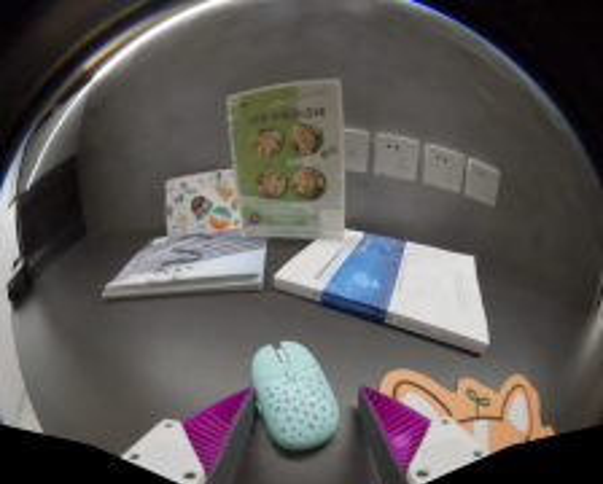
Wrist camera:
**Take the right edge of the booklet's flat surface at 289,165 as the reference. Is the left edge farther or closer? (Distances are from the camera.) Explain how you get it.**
Normal (right, down, forward): (-0.24, 0.36, -0.90)
Result: farther

